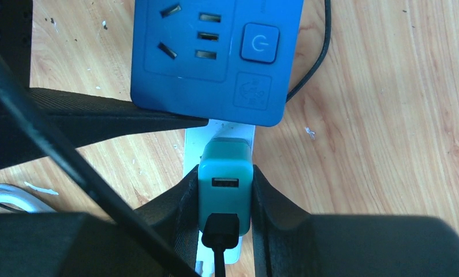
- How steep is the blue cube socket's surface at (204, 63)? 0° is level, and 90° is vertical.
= 7 degrees.
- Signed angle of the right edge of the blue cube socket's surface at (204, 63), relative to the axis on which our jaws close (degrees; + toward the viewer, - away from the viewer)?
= 1
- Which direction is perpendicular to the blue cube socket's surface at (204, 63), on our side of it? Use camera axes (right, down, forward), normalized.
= (-0.05, 0.24, -0.97)
